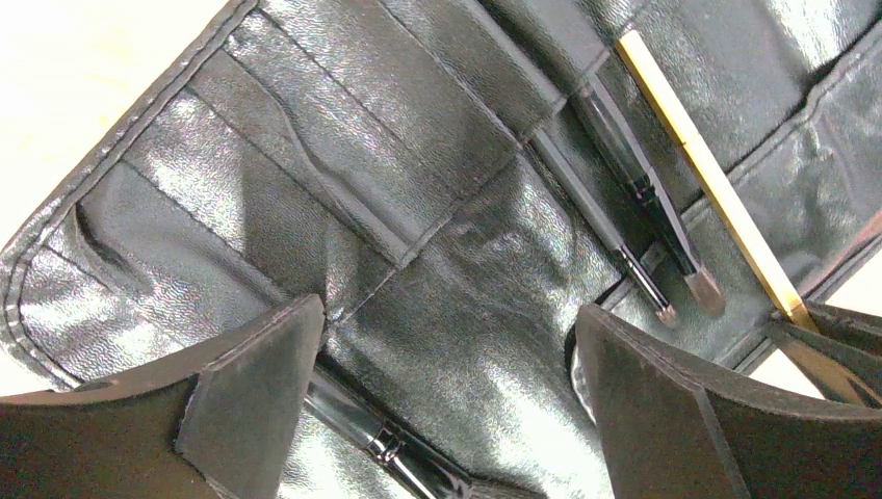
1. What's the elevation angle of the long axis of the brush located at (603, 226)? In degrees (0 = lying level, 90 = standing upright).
2 degrees
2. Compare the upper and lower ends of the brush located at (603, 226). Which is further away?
lower
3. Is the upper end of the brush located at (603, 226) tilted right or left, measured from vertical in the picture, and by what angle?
left by 36 degrees
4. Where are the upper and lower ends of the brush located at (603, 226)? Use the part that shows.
(534, 134) and (676, 325)
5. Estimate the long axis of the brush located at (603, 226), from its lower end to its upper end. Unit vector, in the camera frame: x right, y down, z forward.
[-0.64, -0.74, -0.19]
